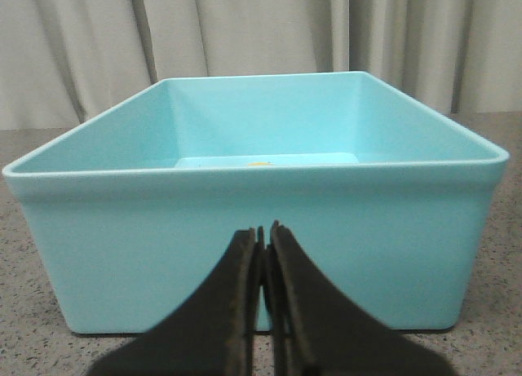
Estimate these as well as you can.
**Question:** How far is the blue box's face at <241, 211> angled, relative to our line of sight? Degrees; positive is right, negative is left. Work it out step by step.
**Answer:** Normal (right, down, forward): (-0.03, 0.47, -0.88)
Result: -5

